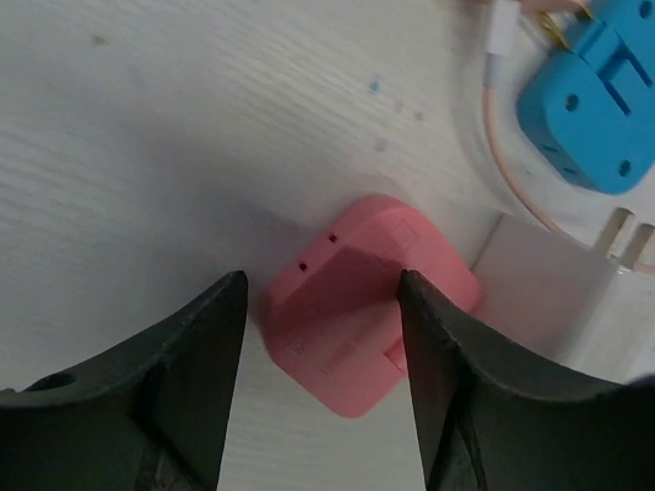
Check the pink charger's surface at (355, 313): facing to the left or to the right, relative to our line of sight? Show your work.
Normal (right, down, forward): (0.25, 0.31, -0.92)
Result: To the right.
